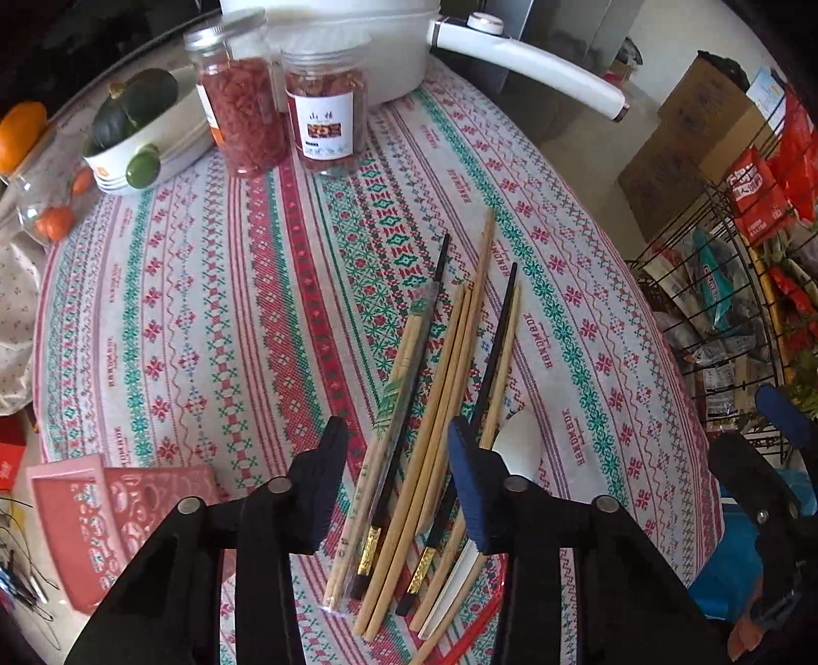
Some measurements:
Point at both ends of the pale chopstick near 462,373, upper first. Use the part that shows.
491,208 and 420,535
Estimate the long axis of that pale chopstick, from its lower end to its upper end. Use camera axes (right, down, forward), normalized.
[0.25, -0.90, 0.35]
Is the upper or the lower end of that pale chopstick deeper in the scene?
Upper.
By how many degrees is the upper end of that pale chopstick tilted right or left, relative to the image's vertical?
Right by 12°.
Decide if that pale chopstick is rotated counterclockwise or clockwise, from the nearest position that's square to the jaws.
Clockwise.
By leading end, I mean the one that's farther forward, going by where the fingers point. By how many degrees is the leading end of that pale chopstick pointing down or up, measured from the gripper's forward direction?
Up by 56°.
